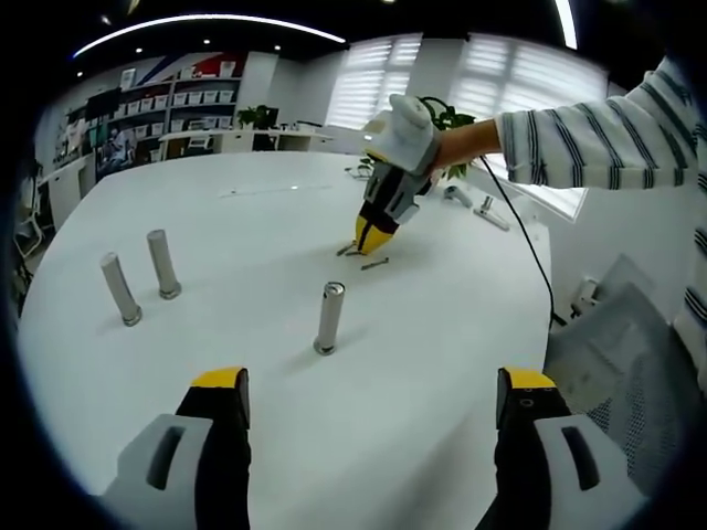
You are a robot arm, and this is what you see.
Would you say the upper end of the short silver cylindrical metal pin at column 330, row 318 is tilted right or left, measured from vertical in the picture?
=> Right.
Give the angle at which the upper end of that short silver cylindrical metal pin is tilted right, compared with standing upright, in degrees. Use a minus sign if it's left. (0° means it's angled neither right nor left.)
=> -1
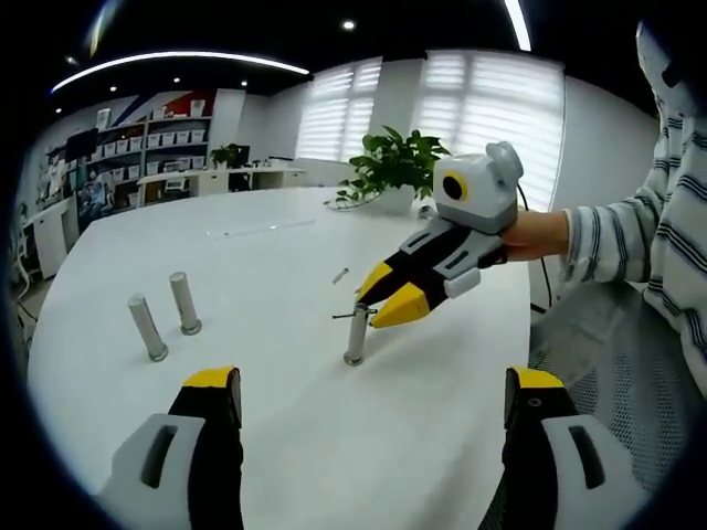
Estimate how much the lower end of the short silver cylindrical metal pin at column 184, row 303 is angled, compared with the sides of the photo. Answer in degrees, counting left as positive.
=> -16
